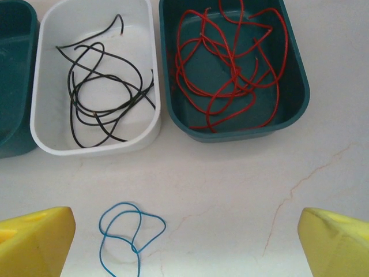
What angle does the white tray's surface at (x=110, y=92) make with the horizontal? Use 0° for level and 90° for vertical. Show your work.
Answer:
Normal (right, down, forward): x=-0.08, y=-0.29, z=-0.95
Up: x=-0.09, y=-0.29, z=-0.95
Result: 1°
